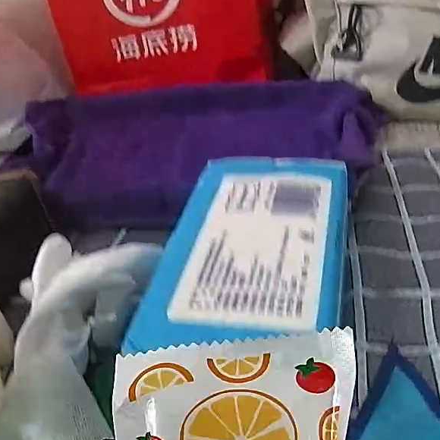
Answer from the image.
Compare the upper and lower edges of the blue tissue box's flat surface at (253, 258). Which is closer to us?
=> Lower
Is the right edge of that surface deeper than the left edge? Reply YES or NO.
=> NO
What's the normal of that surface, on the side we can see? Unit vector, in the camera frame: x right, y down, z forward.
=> x=-0.15, y=-0.79, z=-0.59
